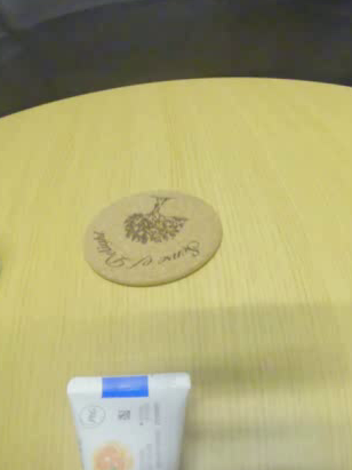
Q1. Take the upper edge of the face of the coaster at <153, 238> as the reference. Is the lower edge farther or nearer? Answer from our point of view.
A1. Nearer

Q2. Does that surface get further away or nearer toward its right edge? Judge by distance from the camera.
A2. Nearer

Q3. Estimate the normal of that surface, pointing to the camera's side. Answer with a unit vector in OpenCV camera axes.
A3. (-0.11, -0.69, -0.71)

